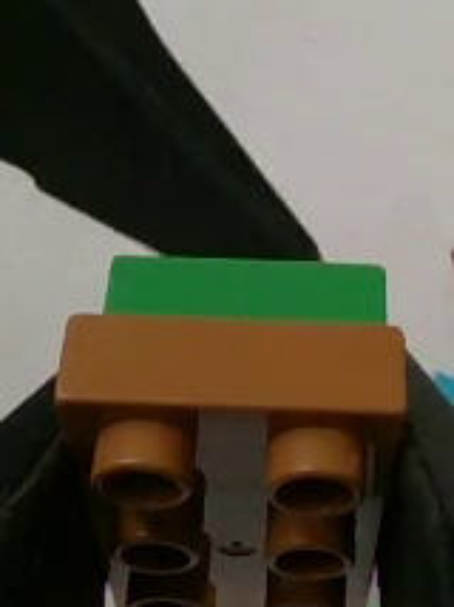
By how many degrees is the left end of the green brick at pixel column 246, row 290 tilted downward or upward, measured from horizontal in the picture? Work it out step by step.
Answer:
Ends: left column 106, row 286; right column 385, row 293
Result: 2° up
